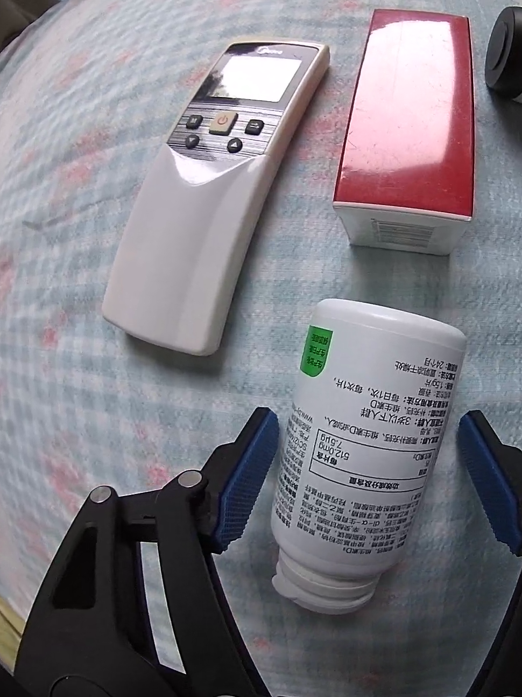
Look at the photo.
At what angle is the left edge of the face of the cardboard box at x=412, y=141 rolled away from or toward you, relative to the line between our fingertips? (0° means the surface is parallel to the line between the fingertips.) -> 2° away from me.
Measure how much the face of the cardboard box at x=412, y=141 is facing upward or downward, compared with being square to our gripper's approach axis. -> 17° upward.
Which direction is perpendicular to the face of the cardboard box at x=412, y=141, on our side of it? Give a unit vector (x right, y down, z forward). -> [-0.35, 0.00, -0.94]
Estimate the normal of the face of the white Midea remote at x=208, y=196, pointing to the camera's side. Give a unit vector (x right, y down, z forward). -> [-0.30, 0.05, -0.95]
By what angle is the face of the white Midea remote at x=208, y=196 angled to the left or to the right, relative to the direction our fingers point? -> 1° to the right.
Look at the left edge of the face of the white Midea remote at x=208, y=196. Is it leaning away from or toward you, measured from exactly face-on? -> Away from me.
